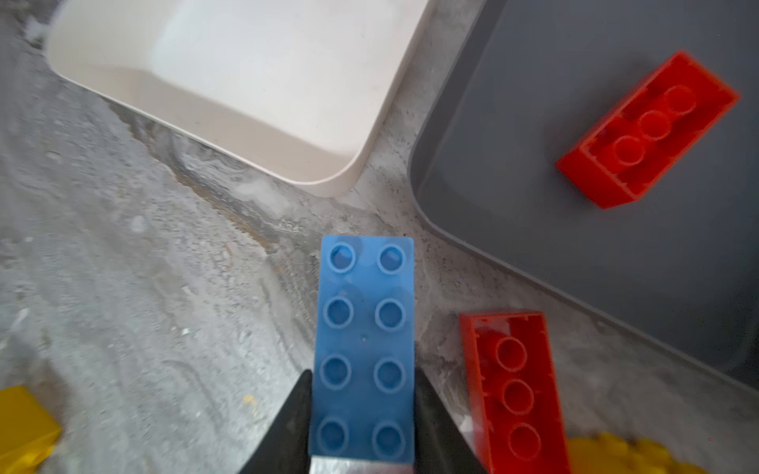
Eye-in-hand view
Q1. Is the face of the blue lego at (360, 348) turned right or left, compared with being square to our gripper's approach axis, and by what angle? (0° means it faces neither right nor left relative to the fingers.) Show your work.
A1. Normal (right, down, forward): x=0.02, y=-0.17, z=-0.99
Fingers: x=-0.07, y=-0.47, z=0.88
Result: 4 degrees left.

